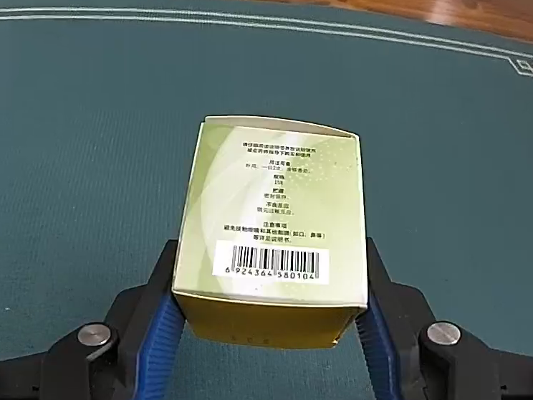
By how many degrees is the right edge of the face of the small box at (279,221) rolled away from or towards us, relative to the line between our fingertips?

1 deg away from us

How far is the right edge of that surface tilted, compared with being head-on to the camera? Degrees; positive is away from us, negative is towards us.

4

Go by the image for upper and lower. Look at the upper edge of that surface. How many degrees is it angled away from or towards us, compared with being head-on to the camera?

26 deg away from us

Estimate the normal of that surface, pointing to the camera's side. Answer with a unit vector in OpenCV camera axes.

[0.04, -0.48, -0.88]

